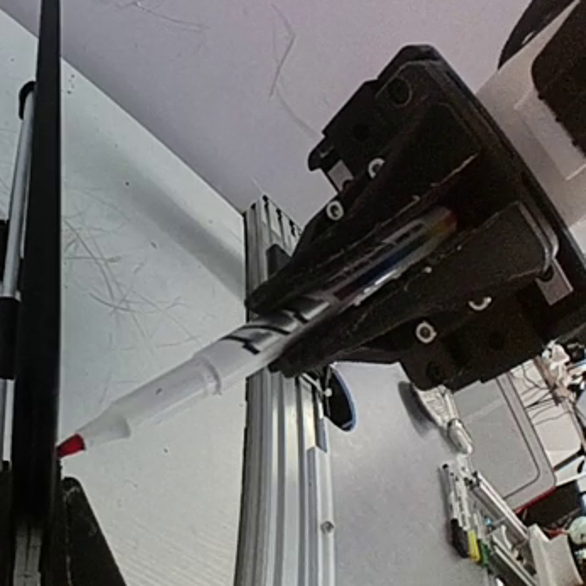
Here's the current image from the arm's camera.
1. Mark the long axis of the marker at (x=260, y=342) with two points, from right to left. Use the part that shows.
(x=451, y=214) and (x=56, y=450)
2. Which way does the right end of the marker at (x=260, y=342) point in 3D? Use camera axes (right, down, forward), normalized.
x=0.78, y=-0.46, z=0.43
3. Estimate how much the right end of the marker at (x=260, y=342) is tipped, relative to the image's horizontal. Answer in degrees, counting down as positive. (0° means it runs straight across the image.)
-31
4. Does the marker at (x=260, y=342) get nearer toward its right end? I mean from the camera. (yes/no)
No.
